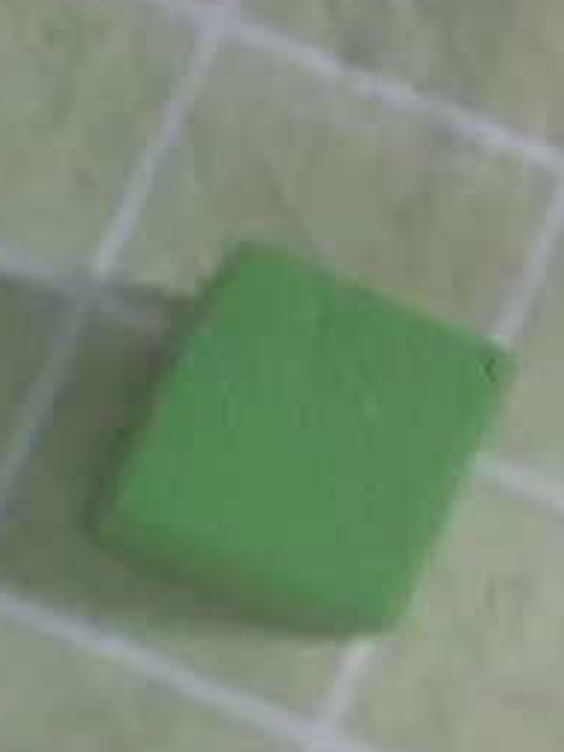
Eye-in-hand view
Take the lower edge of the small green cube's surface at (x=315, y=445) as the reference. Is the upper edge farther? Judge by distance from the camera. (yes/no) yes
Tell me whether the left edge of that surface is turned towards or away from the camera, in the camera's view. towards the camera
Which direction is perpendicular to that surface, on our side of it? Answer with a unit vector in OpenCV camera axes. [0.16, -0.18, -0.97]
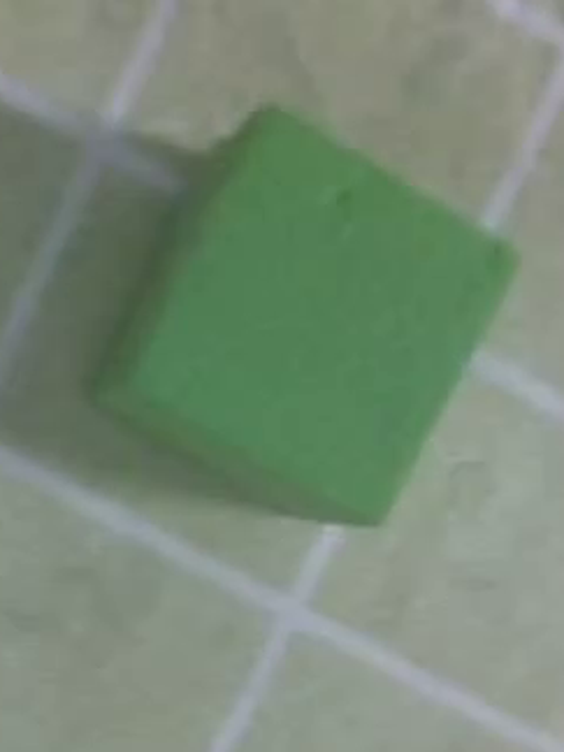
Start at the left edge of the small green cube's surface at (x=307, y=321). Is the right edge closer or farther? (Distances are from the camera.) farther
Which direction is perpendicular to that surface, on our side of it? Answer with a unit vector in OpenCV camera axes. [0.22, -0.08, -0.97]
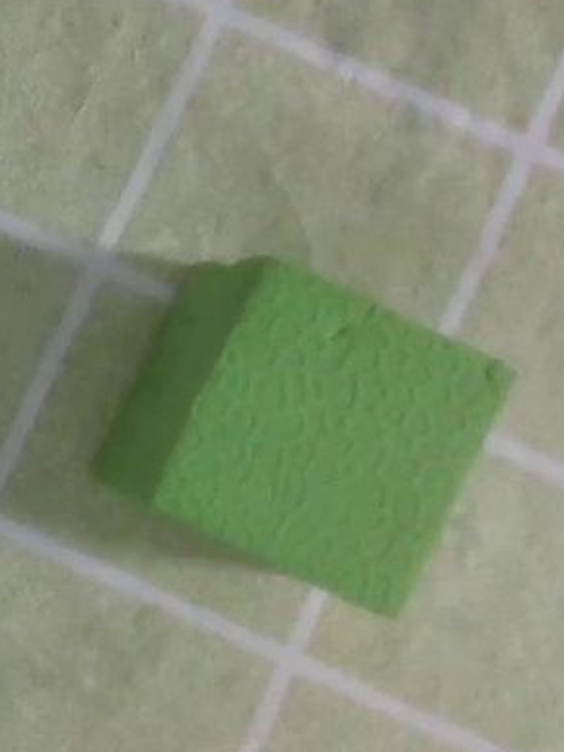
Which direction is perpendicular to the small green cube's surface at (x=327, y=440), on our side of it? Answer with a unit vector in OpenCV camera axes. [0.31, 0.01, -0.95]
